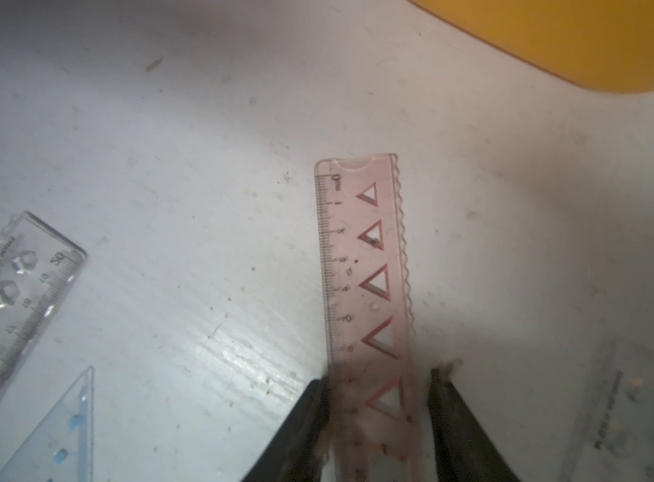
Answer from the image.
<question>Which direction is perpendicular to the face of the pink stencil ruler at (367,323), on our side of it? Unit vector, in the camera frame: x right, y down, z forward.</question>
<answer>x=-0.16, y=-0.06, z=-0.98</answer>
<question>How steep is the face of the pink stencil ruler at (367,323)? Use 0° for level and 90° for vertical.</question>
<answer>1 degree</answer>
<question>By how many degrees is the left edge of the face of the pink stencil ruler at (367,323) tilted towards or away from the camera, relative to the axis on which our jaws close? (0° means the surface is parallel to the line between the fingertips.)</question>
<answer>1 degree towards</answer>
